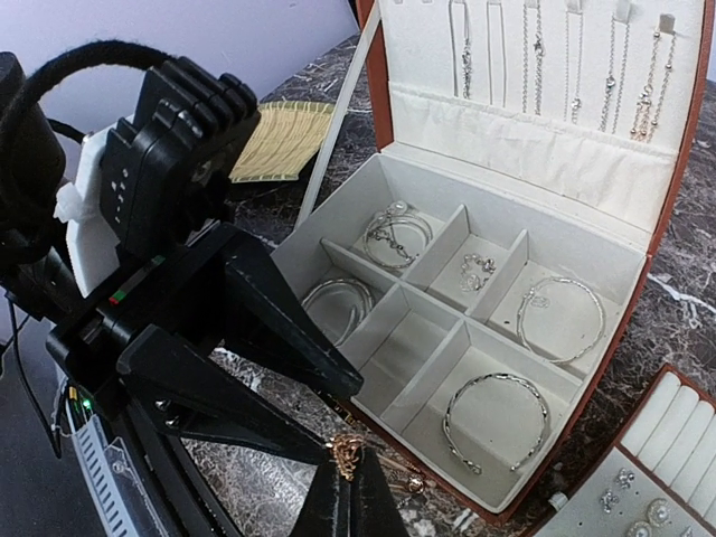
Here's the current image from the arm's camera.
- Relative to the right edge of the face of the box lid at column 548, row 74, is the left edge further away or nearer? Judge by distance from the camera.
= Further away
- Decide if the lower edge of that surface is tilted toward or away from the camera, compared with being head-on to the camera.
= Away from the camera
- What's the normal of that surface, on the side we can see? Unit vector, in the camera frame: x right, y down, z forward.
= [-0.71, 0.51, -0.48]
